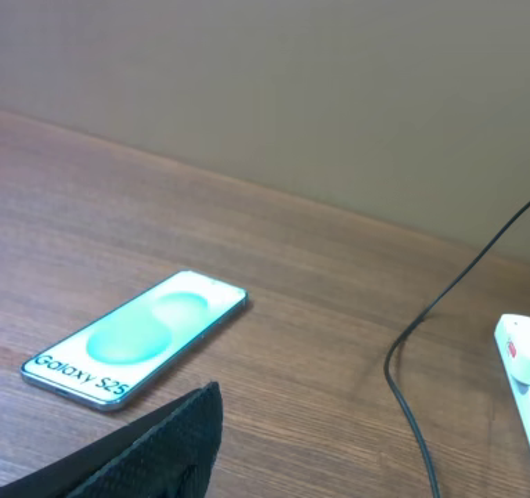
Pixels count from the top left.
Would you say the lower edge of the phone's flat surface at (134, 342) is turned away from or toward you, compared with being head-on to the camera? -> Toward me
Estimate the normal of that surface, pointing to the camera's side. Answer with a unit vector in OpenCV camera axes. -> [0.09, -0.87, -0.48]
